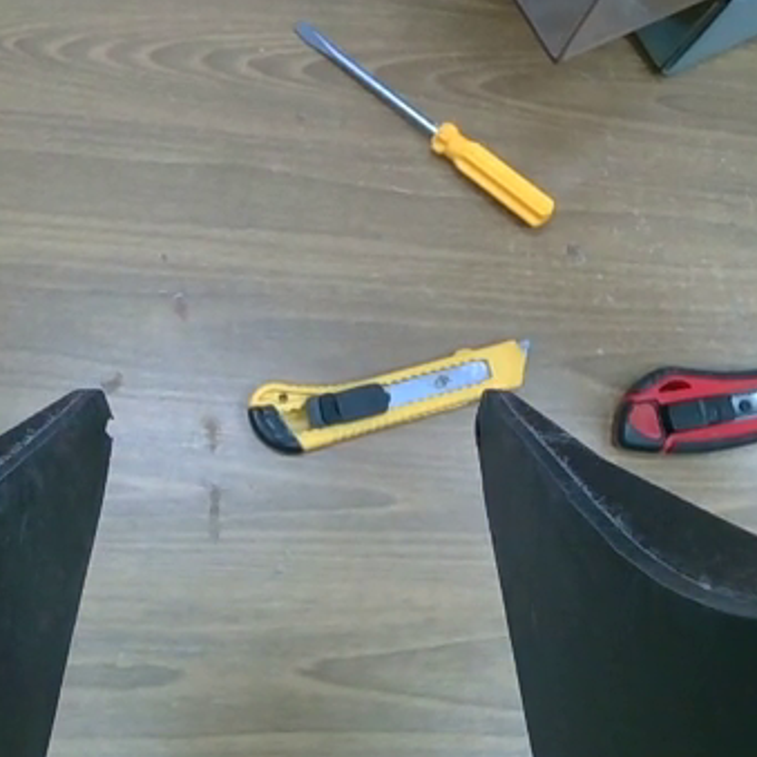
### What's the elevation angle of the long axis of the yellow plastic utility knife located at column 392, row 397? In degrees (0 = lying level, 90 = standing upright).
2°

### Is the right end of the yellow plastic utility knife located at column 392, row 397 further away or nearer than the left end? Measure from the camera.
further away

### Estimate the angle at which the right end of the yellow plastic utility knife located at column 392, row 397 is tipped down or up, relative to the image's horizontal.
up by 15°

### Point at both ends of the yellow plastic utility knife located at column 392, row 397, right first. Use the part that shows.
column 532, row 361 and column 253, row 433

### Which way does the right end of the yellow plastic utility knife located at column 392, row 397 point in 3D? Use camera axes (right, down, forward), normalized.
x=0.94, y=-0.24, z=0.25

